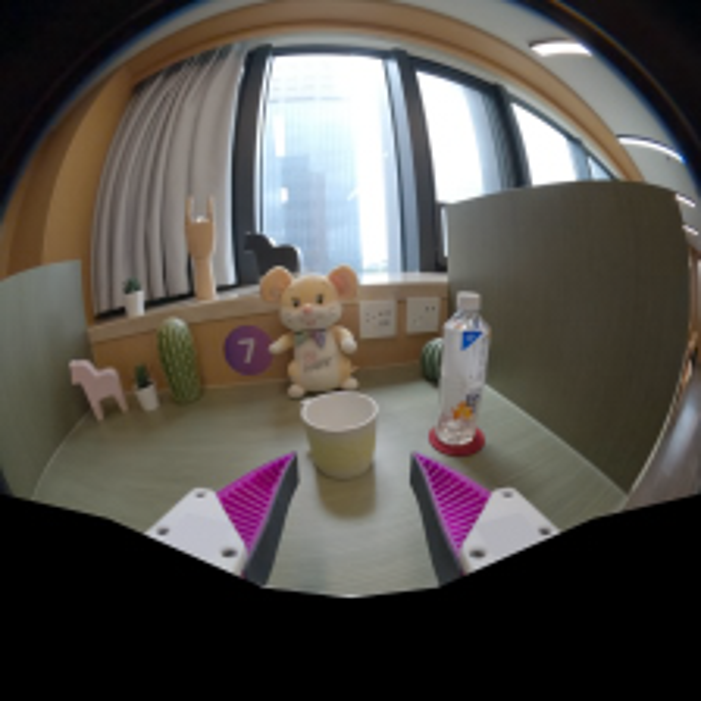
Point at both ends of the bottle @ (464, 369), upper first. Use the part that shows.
(469, 292) and (452, 446)

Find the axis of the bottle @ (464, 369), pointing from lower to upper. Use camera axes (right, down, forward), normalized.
x=-0.02, y=-0.97, z=-0.26

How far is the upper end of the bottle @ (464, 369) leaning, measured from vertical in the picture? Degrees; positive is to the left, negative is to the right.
-6

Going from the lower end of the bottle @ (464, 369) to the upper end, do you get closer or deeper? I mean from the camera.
Closer.

